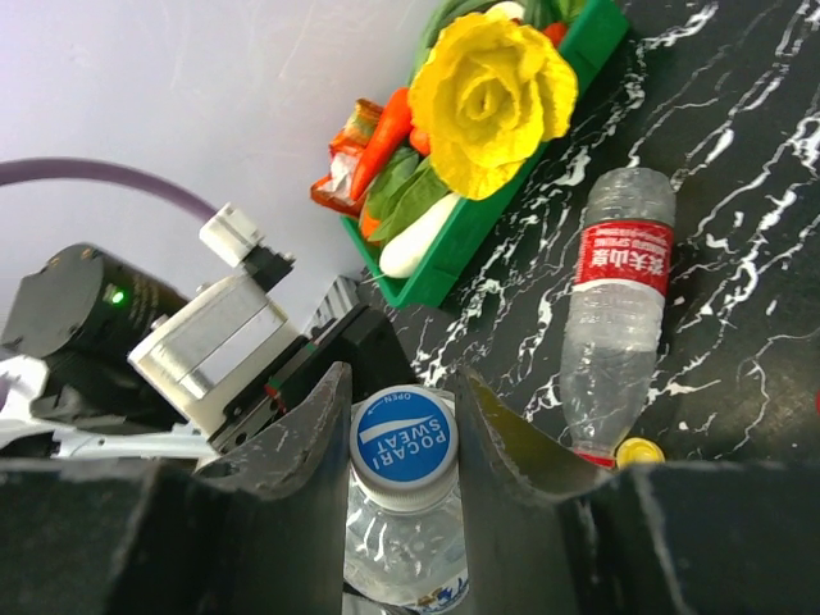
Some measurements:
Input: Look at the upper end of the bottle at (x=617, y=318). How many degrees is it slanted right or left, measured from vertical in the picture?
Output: right by 9 degrees
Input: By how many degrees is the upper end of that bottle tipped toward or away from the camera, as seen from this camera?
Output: away by 6 degrees
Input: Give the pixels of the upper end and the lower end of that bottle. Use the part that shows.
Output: (x=641, y=168) and (x=593, y=463)
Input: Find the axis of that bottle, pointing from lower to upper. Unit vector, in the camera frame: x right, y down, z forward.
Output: [0.18, -0.98, 0.06]
